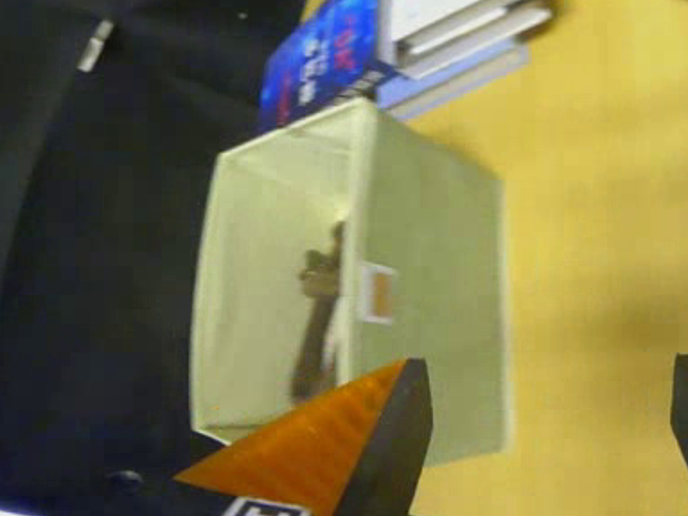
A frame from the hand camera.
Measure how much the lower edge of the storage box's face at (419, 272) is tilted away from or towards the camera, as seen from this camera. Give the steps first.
Normal (right, down, forward): [0.70, -0.08, -0.71]
Result: 8° towards the camera.
